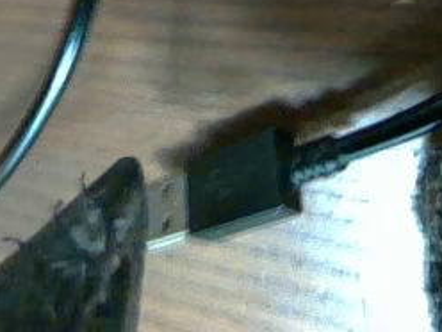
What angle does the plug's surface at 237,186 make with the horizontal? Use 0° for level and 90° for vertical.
45°

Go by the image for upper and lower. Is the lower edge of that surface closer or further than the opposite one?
closer

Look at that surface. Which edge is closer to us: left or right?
the right edge

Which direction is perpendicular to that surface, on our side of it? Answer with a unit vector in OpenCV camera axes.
[-0.62, -0.17, -0.77]

